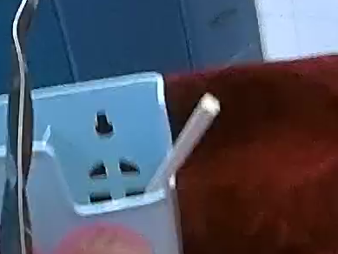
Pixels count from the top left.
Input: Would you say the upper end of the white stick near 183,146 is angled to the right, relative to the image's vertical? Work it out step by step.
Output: Ends: upper 216,97; lower 150,194
Result: yes
